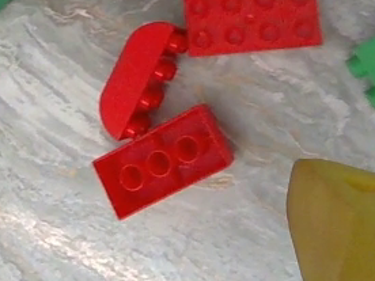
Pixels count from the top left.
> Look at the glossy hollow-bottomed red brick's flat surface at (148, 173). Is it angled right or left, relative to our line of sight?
Left
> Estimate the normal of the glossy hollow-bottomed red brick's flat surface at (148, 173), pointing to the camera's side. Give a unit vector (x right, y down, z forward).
[-0.17, 0.10, -0.98]
